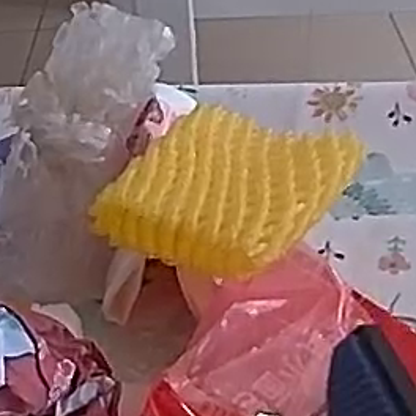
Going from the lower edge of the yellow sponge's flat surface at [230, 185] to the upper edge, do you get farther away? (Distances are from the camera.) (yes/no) Yes
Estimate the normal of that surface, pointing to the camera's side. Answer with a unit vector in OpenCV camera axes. (0.07, -0.87, -0.49)
